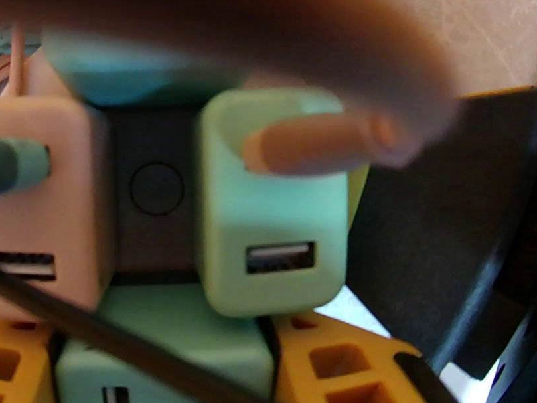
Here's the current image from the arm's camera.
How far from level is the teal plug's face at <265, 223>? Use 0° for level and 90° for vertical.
1 degree
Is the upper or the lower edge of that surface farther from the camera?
lower
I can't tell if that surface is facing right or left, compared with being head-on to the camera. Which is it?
right
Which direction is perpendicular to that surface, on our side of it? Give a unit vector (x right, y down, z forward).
x=0.24, y=0.13, z=-0.96
